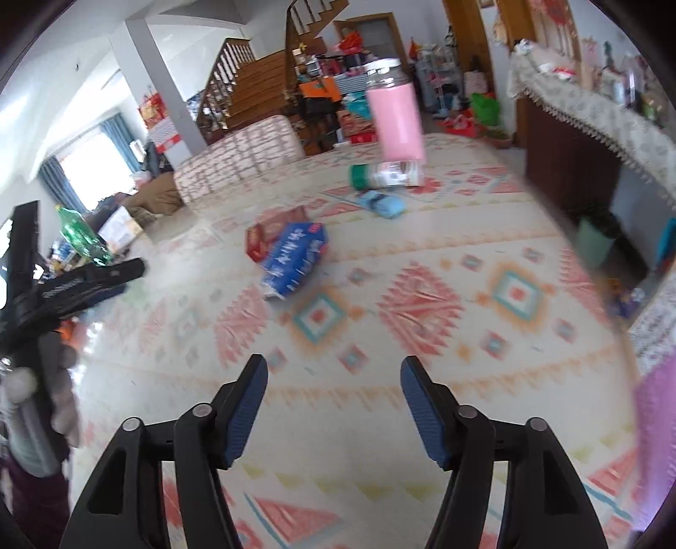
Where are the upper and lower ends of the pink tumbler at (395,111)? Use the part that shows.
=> (384,58) and (403,164)
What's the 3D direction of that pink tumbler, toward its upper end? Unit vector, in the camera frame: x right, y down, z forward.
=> x=-0.22, y=-0.72, z=-0.66
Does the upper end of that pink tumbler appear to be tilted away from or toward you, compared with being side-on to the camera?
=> toward
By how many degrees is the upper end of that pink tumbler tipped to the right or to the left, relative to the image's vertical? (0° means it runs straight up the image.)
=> left by 10 deg
